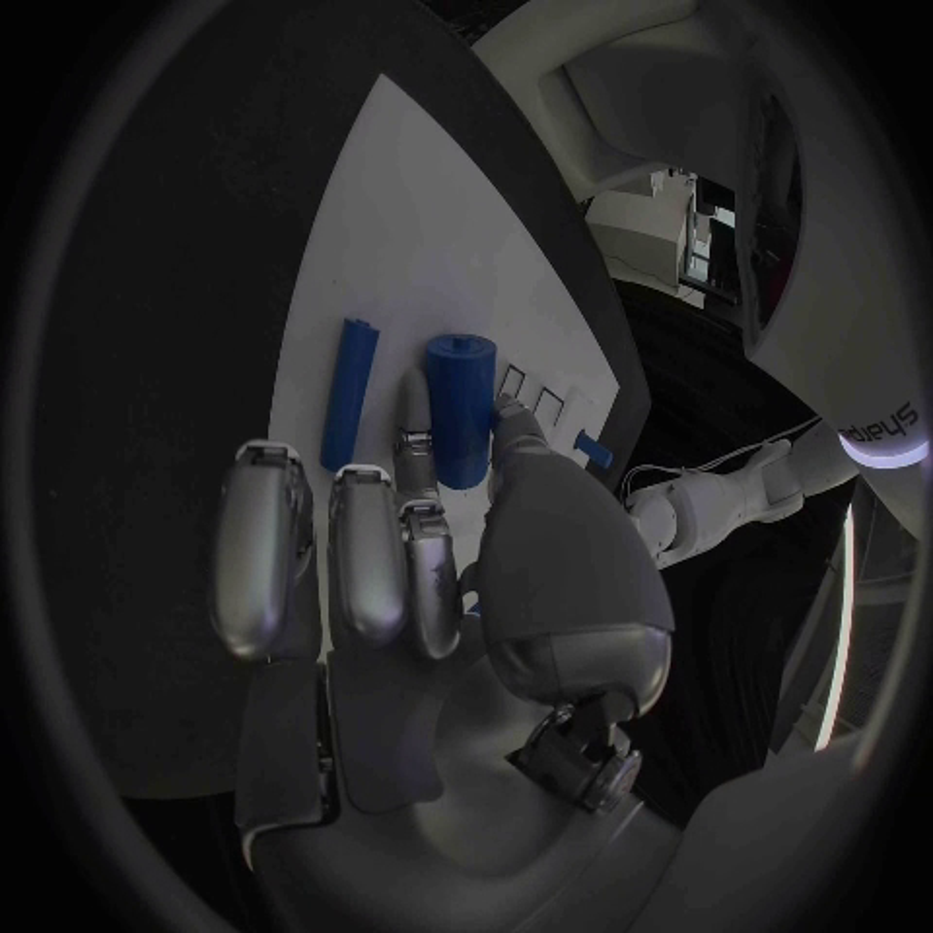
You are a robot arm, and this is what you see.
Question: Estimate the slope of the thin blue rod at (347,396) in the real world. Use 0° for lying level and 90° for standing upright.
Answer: 1°

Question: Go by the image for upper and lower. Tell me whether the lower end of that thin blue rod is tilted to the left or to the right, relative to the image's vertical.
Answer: left

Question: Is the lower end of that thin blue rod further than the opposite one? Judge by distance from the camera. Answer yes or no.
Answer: yes

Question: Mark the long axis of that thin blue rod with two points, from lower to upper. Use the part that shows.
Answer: (334,473) and (364,320)

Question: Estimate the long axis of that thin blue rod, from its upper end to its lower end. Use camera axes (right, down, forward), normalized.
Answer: [-0.36, 0.87, 0.33]

